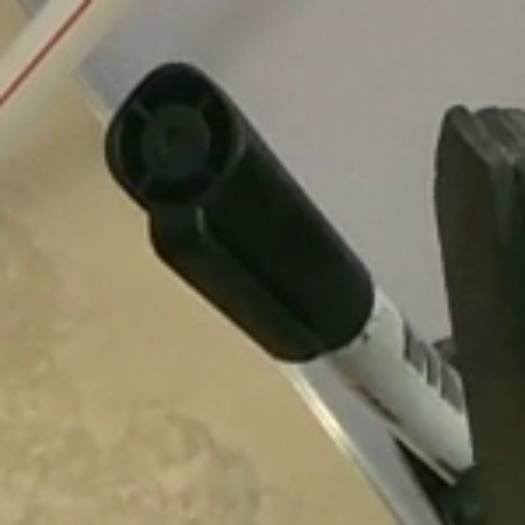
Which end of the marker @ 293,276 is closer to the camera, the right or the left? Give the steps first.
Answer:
Ends: right 478,459; left 119,103
Axis, left to right (right, down, forward): (0.39, 0.37, 0.84)
Result: Left.
